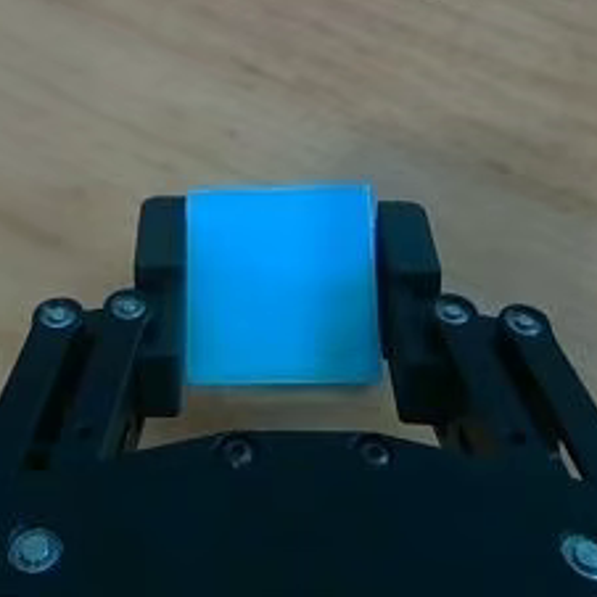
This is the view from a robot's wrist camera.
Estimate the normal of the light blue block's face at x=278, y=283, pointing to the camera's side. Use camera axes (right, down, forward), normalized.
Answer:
[-0.06, -0.13, -0.99]
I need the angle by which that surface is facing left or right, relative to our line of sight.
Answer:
5 deg left.
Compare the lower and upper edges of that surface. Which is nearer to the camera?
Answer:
The lower edge.
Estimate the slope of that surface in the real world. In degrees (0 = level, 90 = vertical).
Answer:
3 deg.
